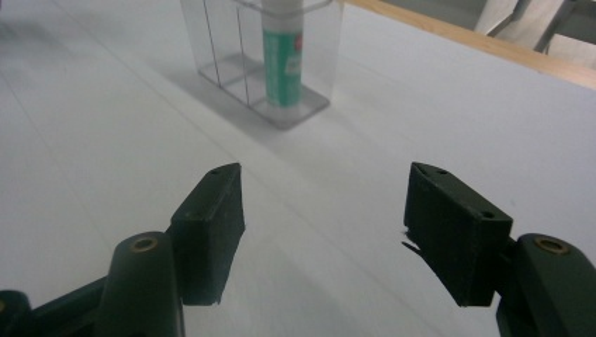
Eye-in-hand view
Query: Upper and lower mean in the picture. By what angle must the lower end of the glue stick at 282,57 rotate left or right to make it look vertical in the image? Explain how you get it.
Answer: Ends: lower 282,108; upper 281,0
Result: 0°.
